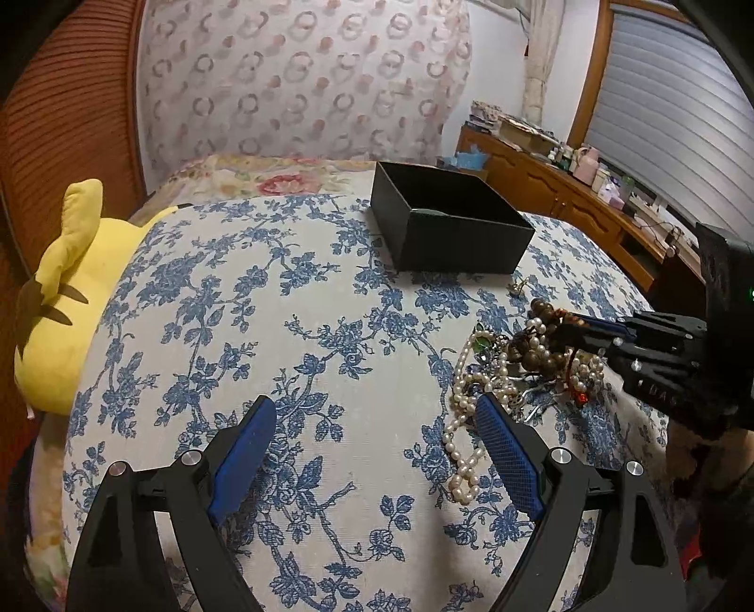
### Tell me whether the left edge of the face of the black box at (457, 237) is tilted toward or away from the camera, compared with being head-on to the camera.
toward the camera

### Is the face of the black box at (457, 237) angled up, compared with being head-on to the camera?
no

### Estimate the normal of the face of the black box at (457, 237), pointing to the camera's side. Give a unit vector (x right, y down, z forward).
x=0.18, y=0.72, z=-0.67

